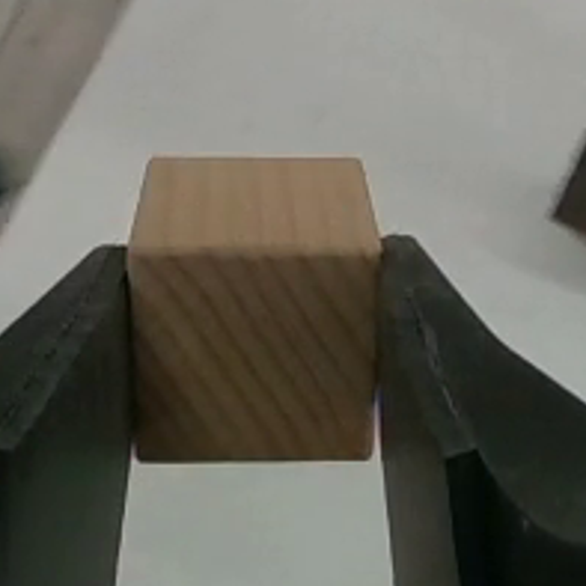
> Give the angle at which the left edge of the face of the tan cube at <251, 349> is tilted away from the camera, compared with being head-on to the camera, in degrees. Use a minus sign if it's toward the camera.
0
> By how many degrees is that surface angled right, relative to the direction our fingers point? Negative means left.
3
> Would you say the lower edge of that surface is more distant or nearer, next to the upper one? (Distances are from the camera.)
more distant
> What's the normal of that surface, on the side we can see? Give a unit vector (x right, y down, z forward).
x=0.03, y=0.45, z=-0.89
